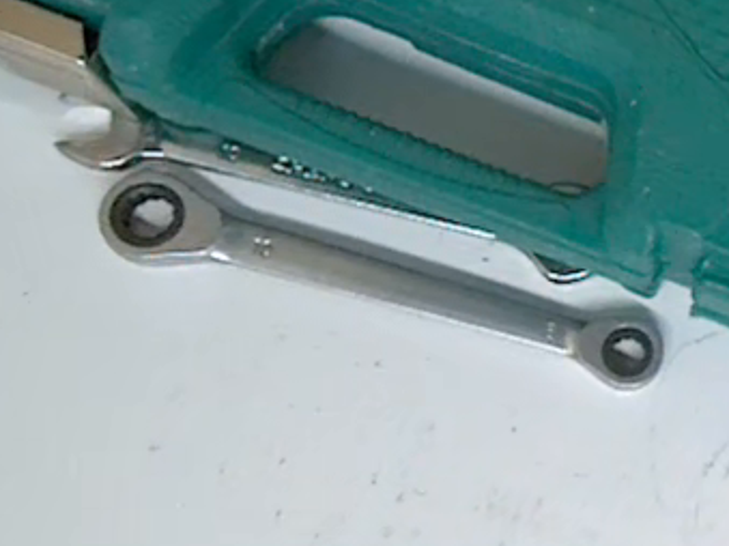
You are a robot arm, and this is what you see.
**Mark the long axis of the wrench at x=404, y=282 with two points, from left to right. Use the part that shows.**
x=104, y=194 and x=661, y=357

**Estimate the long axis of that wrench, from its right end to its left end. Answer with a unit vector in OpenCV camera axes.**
[-0.93, -0.30, 0.20]

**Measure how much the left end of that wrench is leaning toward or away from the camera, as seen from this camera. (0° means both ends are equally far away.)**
Away from the camera by 10°.

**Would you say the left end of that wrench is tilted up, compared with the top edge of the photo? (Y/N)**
Y

